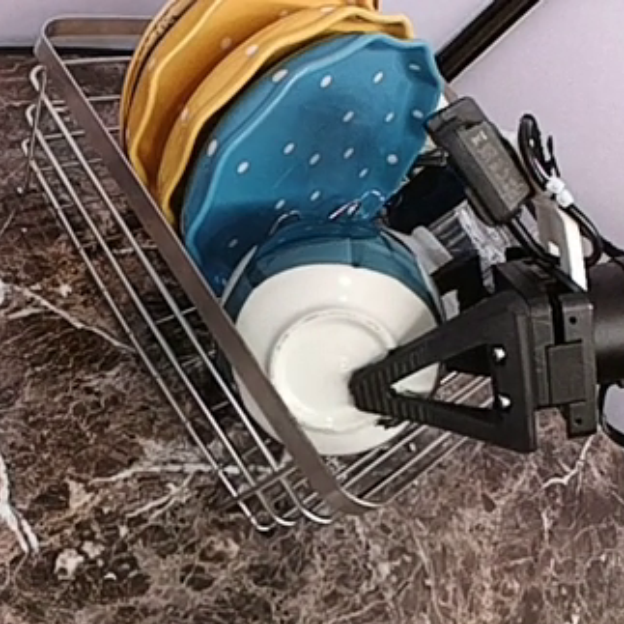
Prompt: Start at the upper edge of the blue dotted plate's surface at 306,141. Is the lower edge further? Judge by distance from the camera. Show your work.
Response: Normal (right, down, forward): x=0.67, y=0.67, z=-0.33
Result: Yes

